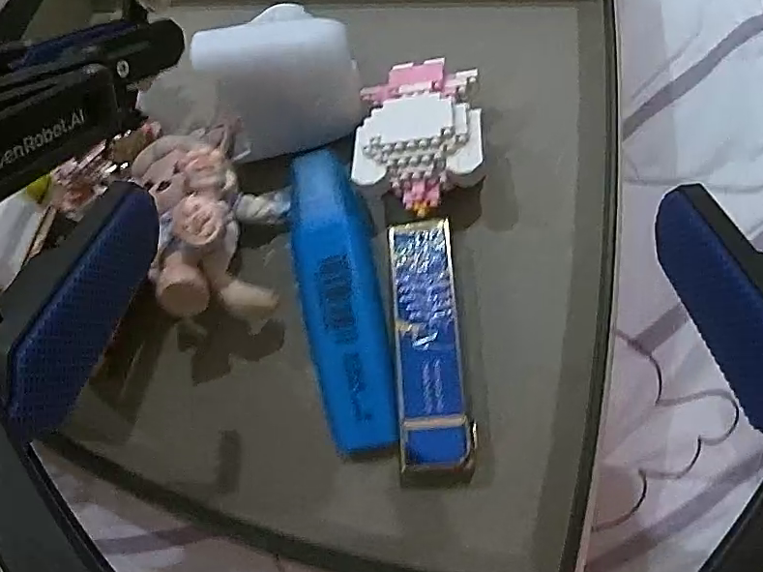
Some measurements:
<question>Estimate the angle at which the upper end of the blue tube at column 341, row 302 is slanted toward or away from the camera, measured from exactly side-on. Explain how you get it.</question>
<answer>Ends: upper column 318, row 149; lower column 368, row 451
Axis, lower to upper (right, down, forward): x=-0.17, y=-0.96, z=0.21
Result: 12 degrees away</answer>
